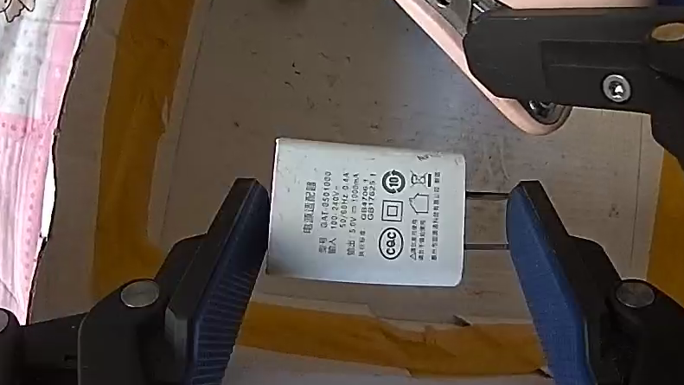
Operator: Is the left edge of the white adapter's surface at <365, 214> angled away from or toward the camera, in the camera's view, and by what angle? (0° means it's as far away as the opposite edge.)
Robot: 6 degrees toward the camera
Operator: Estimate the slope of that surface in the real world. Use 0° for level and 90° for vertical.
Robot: 2 degrees
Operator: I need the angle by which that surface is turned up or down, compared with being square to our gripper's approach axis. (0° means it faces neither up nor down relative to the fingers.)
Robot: 32 degrees up
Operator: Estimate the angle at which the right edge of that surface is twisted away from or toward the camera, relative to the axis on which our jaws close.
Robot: 8 degrees away from the camera
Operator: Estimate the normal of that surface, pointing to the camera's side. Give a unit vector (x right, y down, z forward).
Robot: [0.07, -0.03, -1.00]
